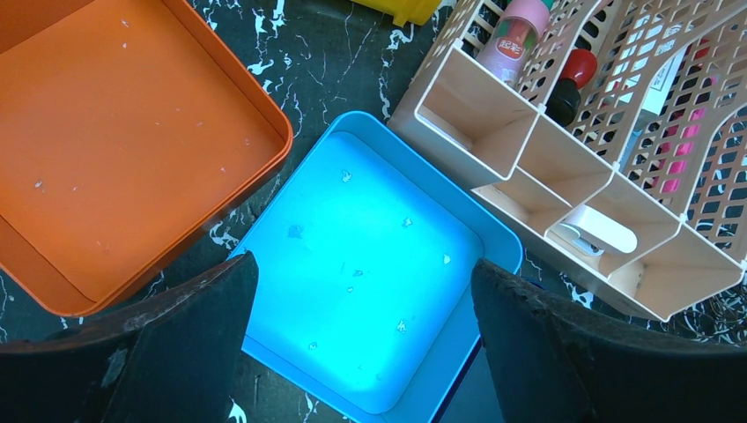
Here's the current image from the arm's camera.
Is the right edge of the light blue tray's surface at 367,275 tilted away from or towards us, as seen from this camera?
away
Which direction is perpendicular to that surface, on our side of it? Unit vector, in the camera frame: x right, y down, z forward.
(0.29, -0.08, -0.95)
